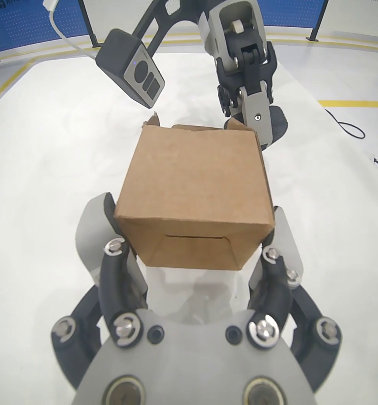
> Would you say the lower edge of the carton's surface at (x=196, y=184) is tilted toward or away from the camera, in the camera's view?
Toward the camera
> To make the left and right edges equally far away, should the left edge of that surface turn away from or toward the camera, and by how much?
Turn it 2 degrees away from the camera
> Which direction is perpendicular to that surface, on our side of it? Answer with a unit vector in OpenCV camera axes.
x=-0.01, y=-0.56, z=-0.83
